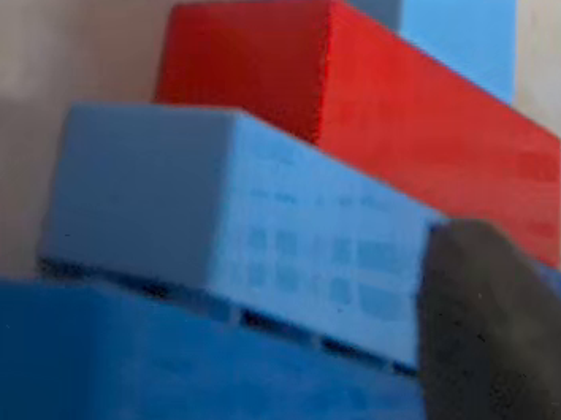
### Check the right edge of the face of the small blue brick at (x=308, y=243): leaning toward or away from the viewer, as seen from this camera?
Away from the viewer

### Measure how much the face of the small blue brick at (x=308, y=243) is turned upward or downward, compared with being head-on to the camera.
Downward by 8°

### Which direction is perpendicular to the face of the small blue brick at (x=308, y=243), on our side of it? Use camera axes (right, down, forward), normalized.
(0.72, 0.08, -0.68)

